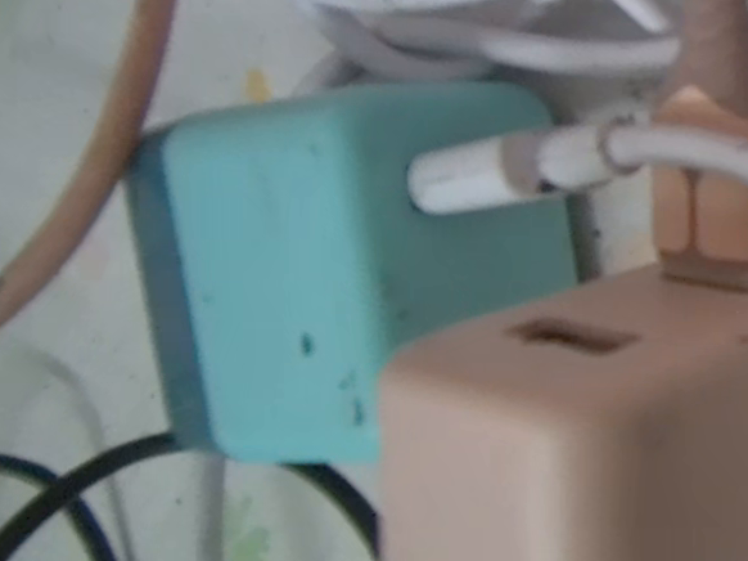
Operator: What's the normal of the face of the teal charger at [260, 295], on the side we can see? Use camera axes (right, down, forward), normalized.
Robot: (-0.83, 0.17, -0.53)
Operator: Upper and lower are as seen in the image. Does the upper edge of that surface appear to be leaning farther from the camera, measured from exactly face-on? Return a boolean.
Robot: false
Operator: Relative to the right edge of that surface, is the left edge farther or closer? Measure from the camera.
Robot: farther
